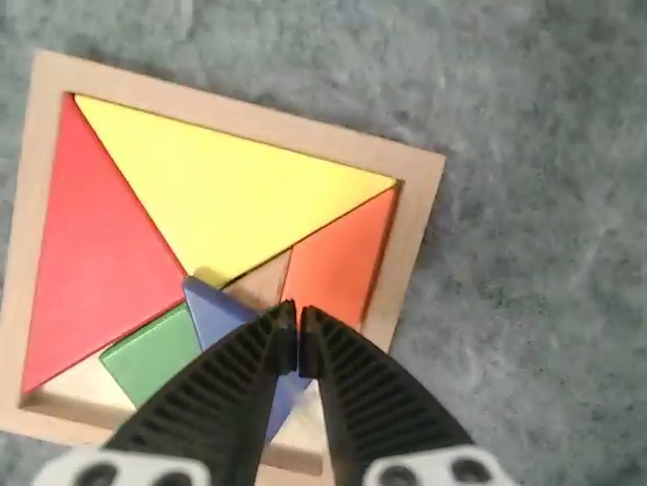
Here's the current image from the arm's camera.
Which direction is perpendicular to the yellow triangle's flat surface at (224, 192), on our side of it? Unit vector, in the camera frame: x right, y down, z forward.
[-0.02, 0.17, -0.98]
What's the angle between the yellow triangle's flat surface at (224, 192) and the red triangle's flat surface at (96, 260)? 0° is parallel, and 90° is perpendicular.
0°
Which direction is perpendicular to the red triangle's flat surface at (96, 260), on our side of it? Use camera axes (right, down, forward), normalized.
[-0.03, 0.17, -0.98]
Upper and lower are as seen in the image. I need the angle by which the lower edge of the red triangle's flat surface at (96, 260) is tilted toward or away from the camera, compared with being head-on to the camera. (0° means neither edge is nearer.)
Away from the camera by 14°
